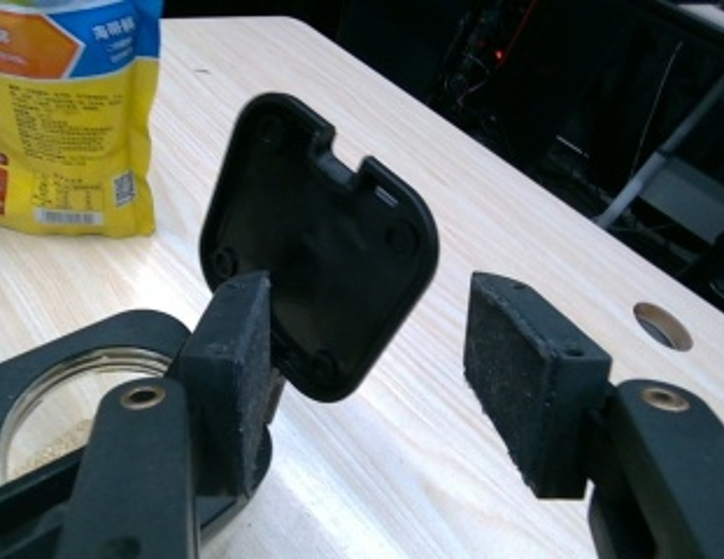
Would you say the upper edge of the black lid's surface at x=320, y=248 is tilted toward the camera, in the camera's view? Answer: yep
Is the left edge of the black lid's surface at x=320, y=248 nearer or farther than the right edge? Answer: farther
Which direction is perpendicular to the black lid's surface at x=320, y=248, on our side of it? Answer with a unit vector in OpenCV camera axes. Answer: x=-0.58, y=0.23, z=-0.78
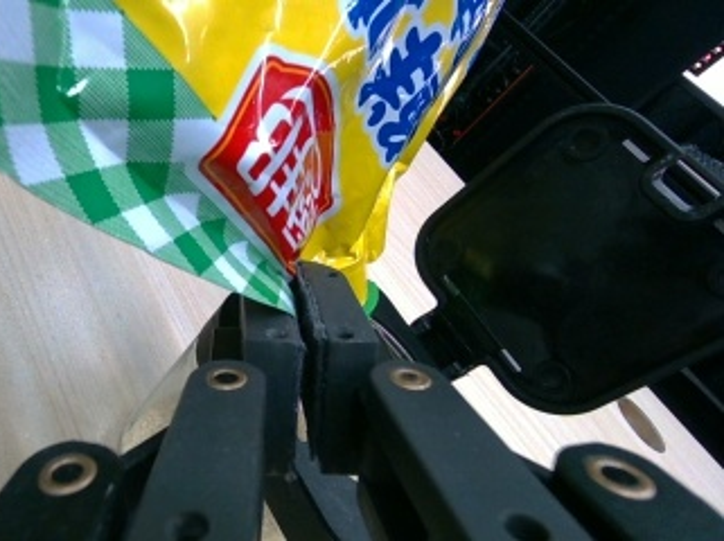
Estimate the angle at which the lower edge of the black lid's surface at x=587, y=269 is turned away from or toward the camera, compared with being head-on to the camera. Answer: away from the camera by 1°
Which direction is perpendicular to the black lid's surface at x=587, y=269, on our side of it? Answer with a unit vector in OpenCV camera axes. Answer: x=-0.43, y=0.02, z=-0.90
